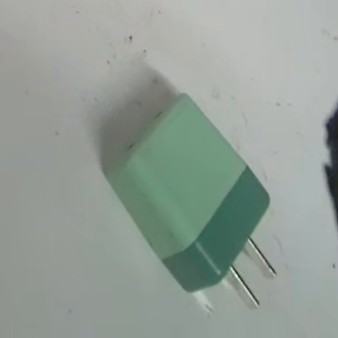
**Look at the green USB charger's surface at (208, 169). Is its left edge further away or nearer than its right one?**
Nearer.

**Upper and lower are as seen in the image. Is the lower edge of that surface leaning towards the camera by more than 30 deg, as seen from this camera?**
No.

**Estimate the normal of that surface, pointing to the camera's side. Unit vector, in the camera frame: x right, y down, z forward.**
x=0.41, y=-0.27, z=-0.87

